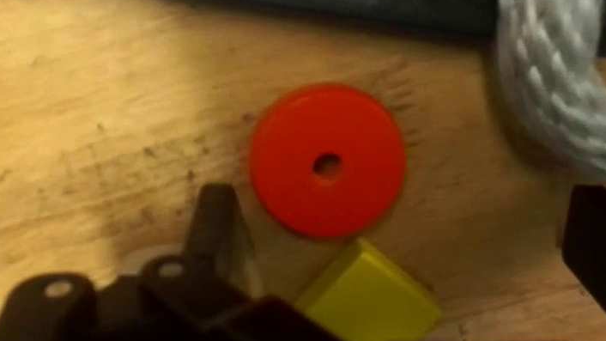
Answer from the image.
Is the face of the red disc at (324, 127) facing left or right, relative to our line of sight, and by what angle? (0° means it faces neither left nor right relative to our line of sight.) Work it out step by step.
Normal (right, down, forward): (0.07, 0.32, -0.95)
Result: right by 6°
